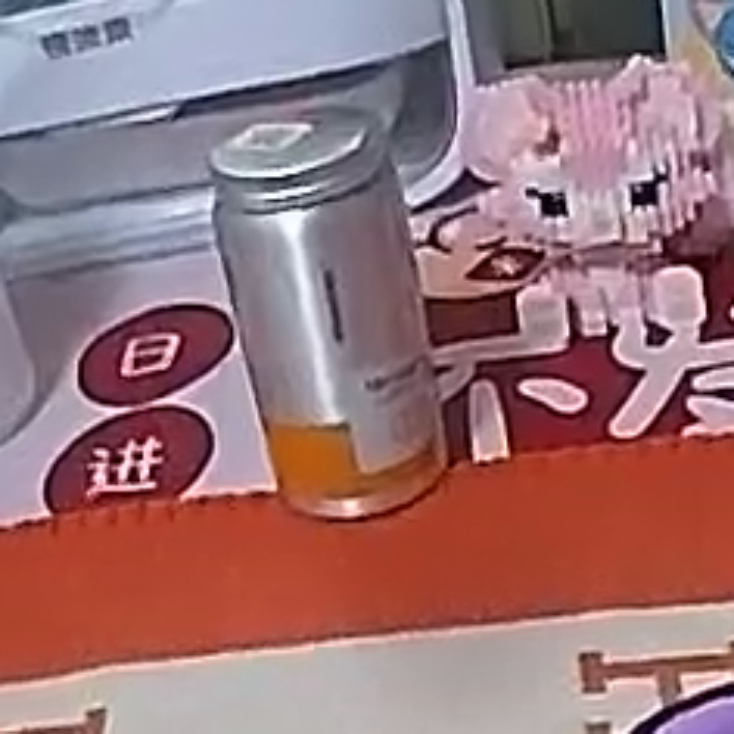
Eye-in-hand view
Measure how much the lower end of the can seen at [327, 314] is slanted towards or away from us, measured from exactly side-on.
23 degrees away
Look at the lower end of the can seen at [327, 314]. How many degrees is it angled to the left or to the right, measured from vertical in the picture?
10 degrees right
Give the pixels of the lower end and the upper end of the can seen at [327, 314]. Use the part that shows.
[364, 516] and [291, 112]
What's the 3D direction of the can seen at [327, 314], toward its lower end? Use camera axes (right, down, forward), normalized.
(0.16, 0.90, 0.41)
